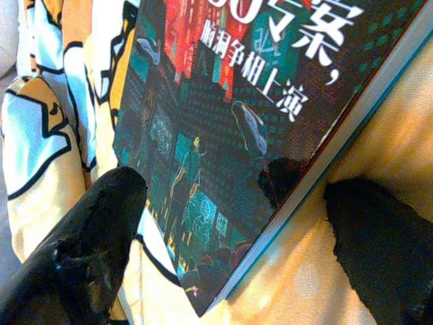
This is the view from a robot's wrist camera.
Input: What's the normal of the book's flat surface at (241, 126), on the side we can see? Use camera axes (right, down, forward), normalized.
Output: (-0.83, 0.13, -0.54)
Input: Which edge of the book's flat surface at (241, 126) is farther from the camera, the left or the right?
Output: left
